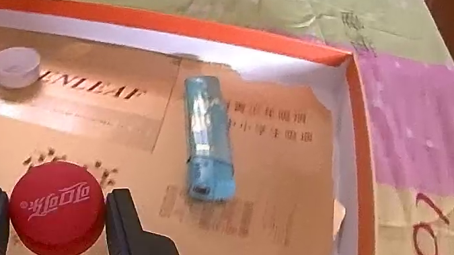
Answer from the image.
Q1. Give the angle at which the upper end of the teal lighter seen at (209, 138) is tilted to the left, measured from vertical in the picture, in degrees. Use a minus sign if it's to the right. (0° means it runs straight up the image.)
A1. 4

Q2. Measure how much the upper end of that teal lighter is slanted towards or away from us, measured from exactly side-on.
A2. Away by 43°

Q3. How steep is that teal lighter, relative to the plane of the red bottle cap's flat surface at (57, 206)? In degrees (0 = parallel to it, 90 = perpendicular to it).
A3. 13°

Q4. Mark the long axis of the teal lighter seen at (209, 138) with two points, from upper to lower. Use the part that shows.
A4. (203, 75) and (212, 201)

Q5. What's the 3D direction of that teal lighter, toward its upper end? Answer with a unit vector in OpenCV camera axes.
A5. (-0.09, -0.72, 0.69)

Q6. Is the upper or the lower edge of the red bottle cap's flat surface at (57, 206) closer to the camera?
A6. Lower

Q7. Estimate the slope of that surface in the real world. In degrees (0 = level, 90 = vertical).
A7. 11°

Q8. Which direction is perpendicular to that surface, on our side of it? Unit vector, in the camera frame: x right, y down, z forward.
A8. (0.26, -0.51, -0.82)

